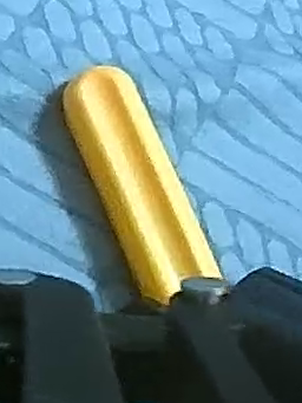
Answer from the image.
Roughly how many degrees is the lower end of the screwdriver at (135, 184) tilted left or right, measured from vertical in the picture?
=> 22 deg right.
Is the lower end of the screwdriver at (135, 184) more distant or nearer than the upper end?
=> Nearer.
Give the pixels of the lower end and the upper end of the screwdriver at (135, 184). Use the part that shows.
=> (181, 298) and (86, 69)
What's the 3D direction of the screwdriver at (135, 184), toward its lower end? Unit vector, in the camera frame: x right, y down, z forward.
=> (0.39, 0.90, -0.20)
